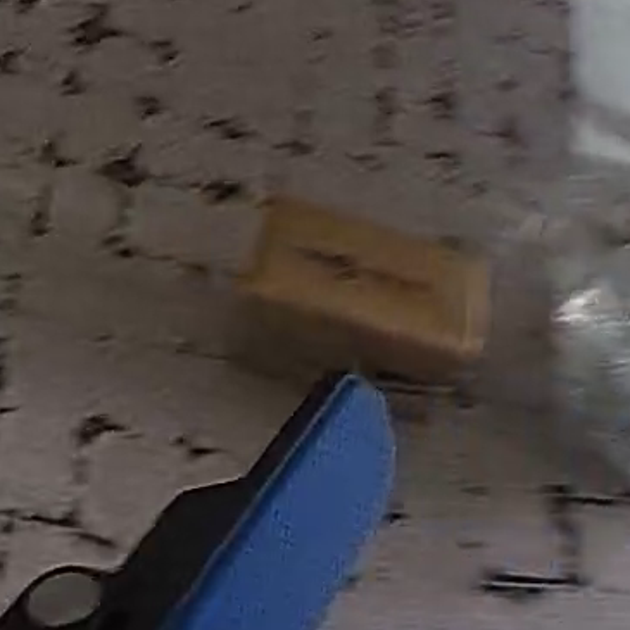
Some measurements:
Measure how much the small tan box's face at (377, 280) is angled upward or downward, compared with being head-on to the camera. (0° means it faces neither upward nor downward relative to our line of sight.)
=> Up by 31 deg.
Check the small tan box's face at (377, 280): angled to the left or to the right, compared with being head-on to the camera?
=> Right.
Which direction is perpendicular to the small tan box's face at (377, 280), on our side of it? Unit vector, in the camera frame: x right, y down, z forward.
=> [0.22, -0.47, -0.86]
